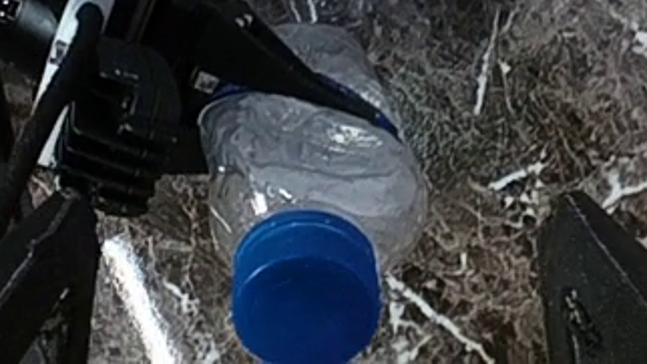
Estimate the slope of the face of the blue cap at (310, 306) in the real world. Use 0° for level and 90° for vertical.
35 degrees
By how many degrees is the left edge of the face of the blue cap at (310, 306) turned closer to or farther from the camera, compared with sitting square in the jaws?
2 degrees closer
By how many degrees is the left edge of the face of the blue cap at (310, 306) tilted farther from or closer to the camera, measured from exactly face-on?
1 degree closer
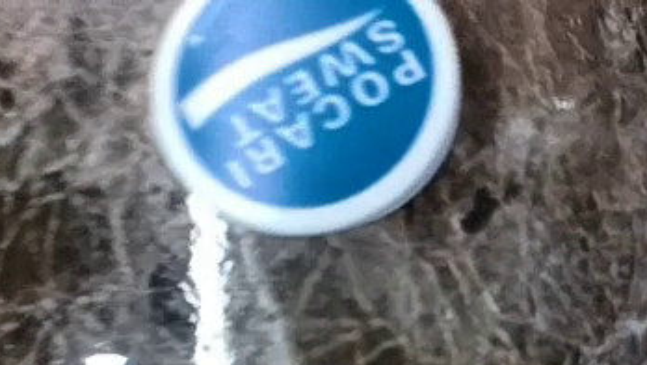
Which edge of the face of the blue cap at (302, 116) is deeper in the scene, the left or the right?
left
